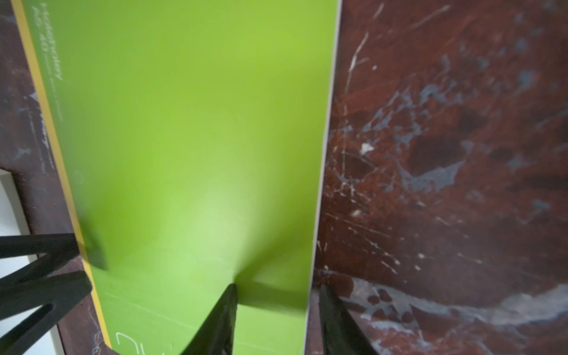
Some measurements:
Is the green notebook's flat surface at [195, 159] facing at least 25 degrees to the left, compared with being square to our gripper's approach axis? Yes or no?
no
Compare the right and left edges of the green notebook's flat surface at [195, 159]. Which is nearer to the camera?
right
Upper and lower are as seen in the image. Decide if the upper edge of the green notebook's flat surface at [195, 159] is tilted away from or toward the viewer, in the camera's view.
toward
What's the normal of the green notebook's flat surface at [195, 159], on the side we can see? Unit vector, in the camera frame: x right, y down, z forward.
(-0.21, 0.27, -0.94)
